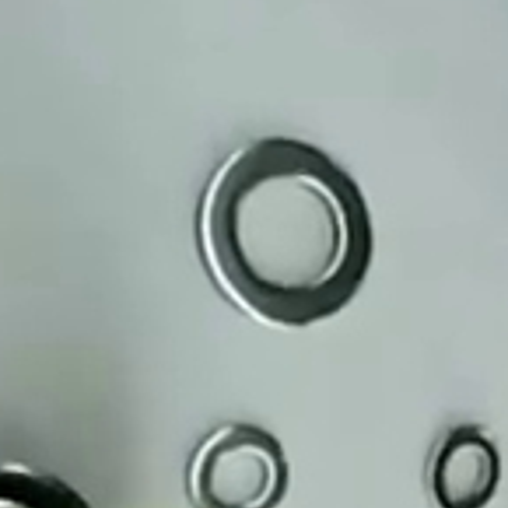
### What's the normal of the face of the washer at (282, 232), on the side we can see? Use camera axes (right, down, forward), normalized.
(0.32, -0.19, -0.93)

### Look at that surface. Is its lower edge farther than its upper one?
no

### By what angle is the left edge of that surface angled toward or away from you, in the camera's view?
toward by 21°

